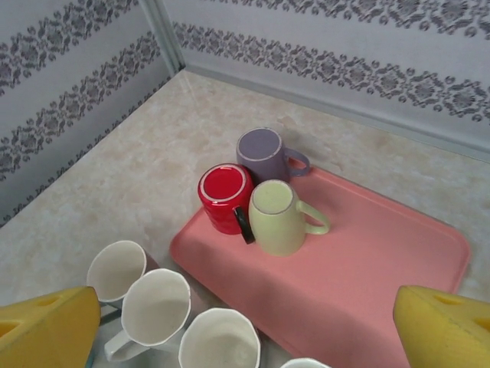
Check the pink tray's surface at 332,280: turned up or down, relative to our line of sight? up
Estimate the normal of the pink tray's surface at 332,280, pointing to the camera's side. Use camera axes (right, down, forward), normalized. x=-0.18, y=-0.58, z=-0.79
